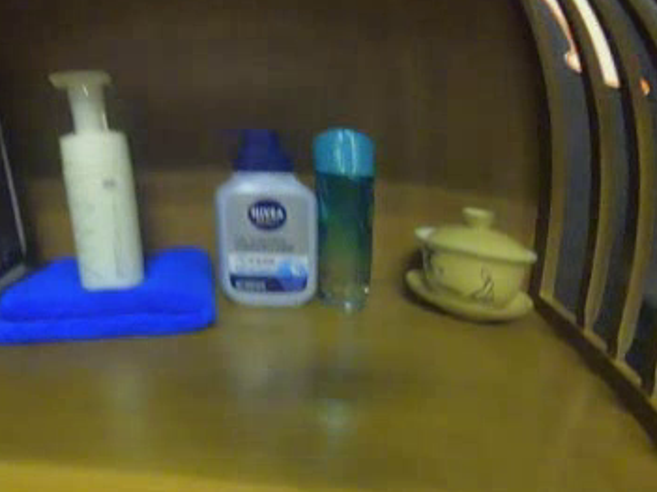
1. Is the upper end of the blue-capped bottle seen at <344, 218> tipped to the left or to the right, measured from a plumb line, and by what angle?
0°
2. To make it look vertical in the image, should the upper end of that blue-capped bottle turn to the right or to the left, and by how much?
Turn it to the left by 1°
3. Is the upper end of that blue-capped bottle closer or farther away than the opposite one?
Closer
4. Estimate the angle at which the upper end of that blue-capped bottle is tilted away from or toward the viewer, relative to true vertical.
0°
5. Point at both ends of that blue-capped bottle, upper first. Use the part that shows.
<343, 128> and <340, 310>
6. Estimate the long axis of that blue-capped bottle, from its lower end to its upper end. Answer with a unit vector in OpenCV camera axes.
x=0.06, y=-0.96, z=-0.26
